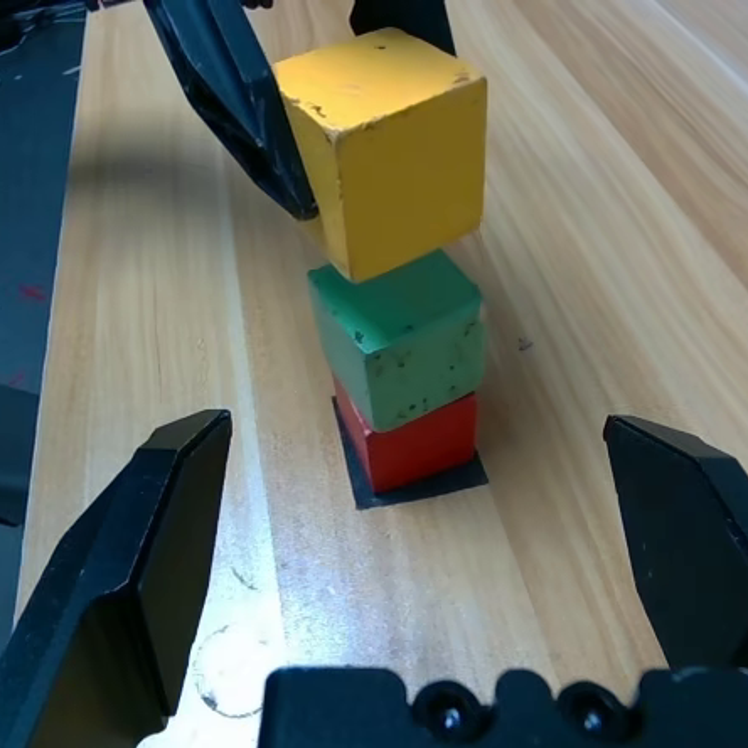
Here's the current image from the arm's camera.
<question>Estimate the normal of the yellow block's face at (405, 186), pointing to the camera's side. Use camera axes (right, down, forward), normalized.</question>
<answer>(0.46, 0.54, -0.71)</answer>
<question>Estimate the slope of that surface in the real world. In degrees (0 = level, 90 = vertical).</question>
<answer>81 degrees</answer>
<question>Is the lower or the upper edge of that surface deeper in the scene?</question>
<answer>lower</answer>
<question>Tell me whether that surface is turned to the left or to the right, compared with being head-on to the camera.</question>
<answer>right</answer>
